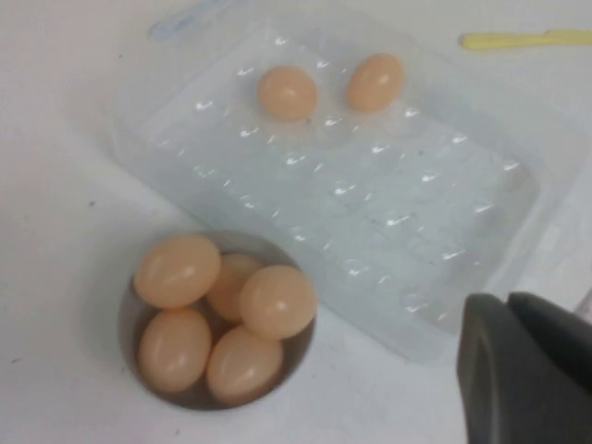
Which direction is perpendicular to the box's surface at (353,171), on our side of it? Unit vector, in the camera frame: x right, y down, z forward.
[0.09, -0.54, -0.83]
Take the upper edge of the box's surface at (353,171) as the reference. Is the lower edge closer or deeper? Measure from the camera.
Closer
